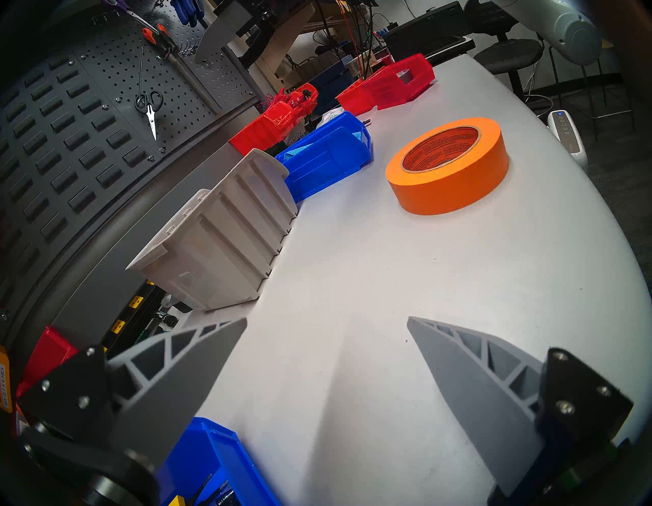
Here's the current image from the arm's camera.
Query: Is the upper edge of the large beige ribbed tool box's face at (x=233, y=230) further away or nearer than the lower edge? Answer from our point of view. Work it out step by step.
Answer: Normal (right, down, forward): [0.86, -0.18, -0.47]
Result: further away
